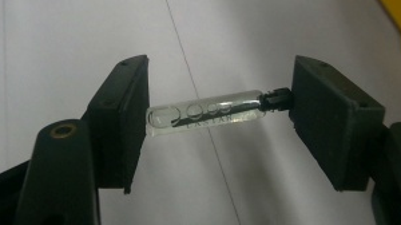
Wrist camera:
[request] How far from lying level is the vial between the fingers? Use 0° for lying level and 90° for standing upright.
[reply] 0 degrees
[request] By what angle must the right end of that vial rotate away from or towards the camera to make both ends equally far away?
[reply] turn it 3 degrees towards the camera
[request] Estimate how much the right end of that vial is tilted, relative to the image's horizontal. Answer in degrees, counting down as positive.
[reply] -9
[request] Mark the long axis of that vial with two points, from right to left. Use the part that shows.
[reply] (263, 104) and (146, 122)
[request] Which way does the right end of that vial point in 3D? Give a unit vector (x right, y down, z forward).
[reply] x=0.99, y=-0.15, z=0.04
